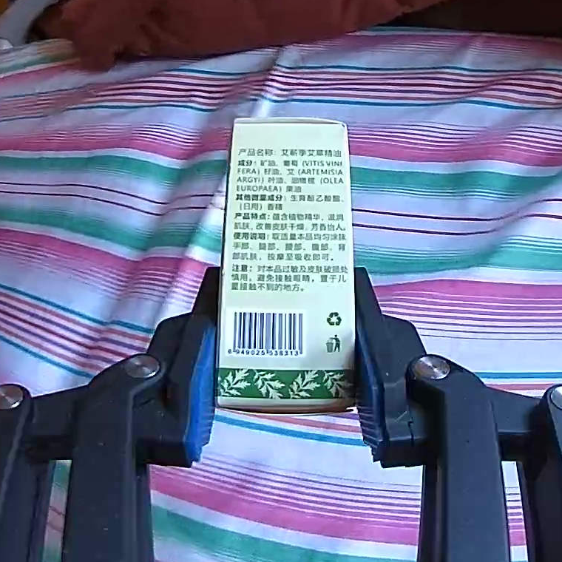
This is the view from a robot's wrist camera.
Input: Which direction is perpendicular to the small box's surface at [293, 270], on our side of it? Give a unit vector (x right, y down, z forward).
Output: (-0.01, -0.20, -0.98)
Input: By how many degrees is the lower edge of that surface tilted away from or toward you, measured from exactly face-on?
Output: 13° toward
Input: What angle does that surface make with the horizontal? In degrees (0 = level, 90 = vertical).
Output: 19°
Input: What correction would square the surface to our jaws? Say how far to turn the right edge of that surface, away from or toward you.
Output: 0°
